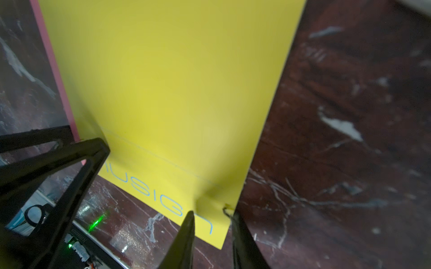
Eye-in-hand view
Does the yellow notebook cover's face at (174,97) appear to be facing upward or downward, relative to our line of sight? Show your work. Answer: Normal (right, down, forward): x=-0.34, y=0.44, z=-0.83
Result: Down.
